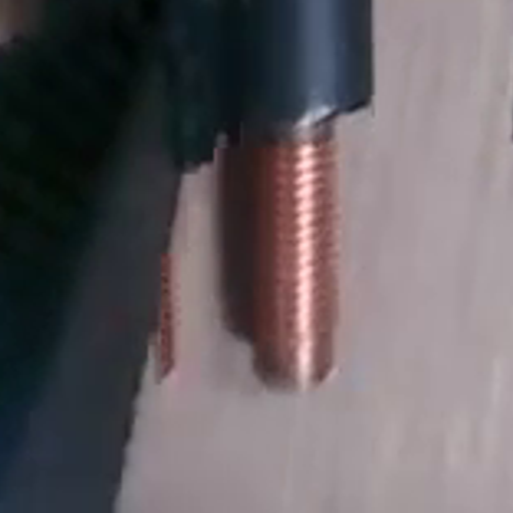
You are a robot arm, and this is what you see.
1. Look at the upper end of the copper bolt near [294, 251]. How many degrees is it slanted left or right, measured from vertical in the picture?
left by 2 degrees
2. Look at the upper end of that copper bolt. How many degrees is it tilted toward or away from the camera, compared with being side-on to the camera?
toward by 23 degrees
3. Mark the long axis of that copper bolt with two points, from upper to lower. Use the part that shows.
[290, 123] and [298, 386]
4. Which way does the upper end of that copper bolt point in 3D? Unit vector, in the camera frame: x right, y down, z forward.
[-0.04, -0.92, -0.39]
